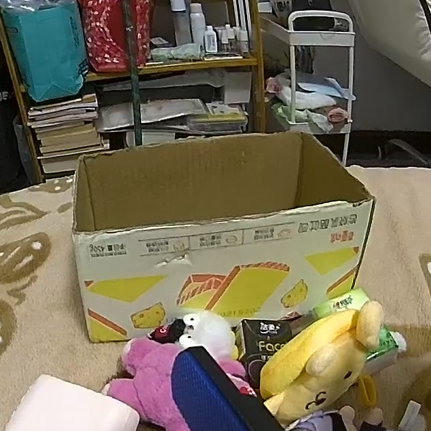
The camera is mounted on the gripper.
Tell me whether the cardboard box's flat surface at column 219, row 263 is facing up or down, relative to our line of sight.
Down.

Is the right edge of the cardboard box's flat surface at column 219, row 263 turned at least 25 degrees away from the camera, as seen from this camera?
No.

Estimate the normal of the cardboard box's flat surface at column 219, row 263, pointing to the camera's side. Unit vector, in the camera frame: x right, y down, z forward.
x=0.23, y=0.54, z=-0.81

